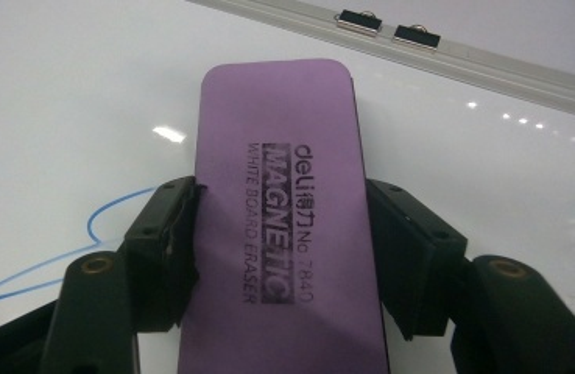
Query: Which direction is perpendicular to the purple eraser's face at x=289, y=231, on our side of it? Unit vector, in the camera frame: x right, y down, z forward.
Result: x=0.02, y=-0.32, z=-0.95
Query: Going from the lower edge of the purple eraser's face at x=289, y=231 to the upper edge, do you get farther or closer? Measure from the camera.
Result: Farther
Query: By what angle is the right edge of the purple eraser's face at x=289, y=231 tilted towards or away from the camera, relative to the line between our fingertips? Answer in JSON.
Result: {"direction": "towards", "degrees": 6}
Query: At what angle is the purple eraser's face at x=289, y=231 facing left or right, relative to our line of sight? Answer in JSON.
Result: {"direction": "right", "degrees": 1}
